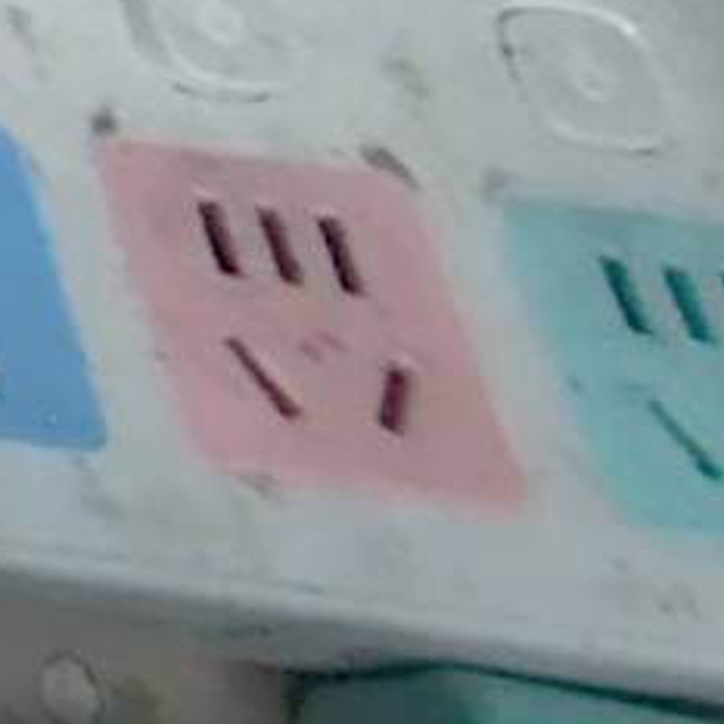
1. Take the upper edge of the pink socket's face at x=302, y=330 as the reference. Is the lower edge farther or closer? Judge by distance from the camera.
closer
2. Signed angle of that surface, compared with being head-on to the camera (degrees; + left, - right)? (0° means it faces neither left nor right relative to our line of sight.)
-42
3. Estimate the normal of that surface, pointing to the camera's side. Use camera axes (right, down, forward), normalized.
(0.64, -0.30, -0.71)
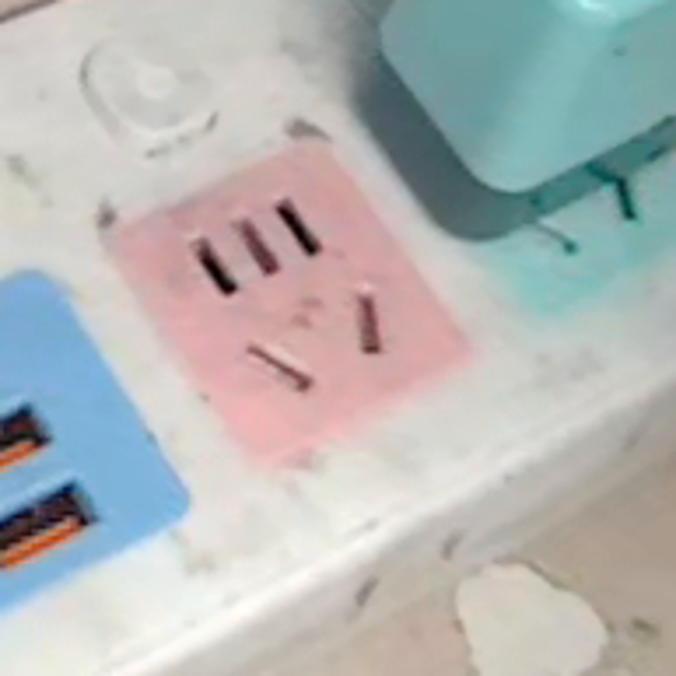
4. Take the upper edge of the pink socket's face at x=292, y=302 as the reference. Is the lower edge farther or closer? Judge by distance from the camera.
closer
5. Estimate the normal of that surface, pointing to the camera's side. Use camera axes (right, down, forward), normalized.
(0.24, -0.53, -0.81)
